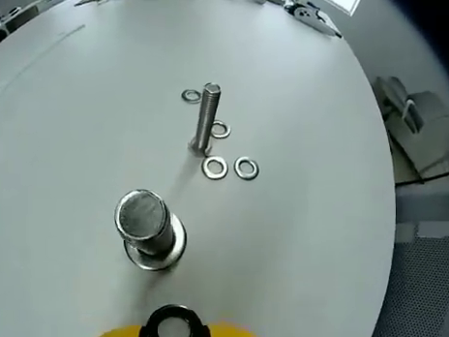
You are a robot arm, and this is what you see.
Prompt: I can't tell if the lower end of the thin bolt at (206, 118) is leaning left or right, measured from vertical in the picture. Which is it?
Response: Left

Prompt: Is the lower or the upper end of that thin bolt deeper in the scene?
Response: The lower end

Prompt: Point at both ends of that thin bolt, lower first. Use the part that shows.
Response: (198, 154) and (214, 83)

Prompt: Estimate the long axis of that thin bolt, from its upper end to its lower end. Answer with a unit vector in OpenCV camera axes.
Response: [-0.25, 0.48, 0.84]

